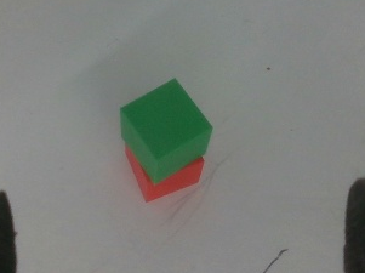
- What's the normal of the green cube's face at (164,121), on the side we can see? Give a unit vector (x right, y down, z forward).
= [0.11, -0.35, -0.93]
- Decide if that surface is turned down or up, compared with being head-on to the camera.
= up
